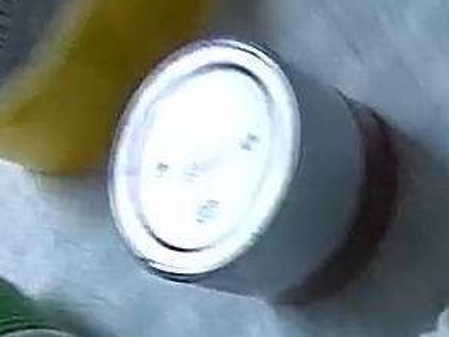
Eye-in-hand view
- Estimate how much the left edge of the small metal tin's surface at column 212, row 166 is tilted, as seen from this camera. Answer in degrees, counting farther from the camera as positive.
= 40
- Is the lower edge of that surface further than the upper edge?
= No.
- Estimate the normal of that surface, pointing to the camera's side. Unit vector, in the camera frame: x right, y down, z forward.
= (-0.61, -0.22, -0.76)
